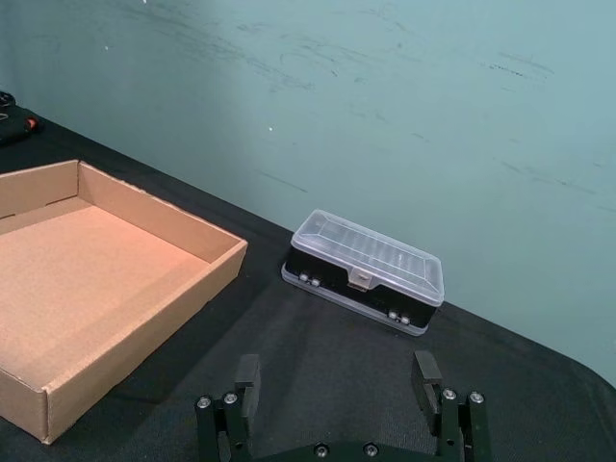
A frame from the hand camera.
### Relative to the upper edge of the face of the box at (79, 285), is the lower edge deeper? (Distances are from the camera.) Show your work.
Normal (right, down, forward): x=0.31, y=-0.85, z=-0.43
Result: Nope

